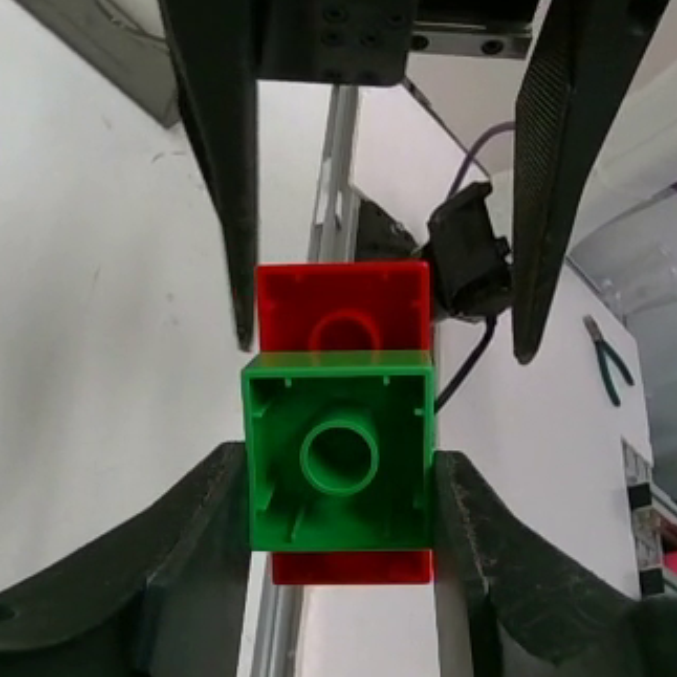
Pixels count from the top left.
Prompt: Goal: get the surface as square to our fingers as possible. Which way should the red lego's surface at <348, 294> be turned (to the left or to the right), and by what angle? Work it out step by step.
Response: Normal (right, down, forward): (-0.05, 0.07, -1.00)
Fingers: (0.03, -0.75, 0.67)
Result: 0 deg

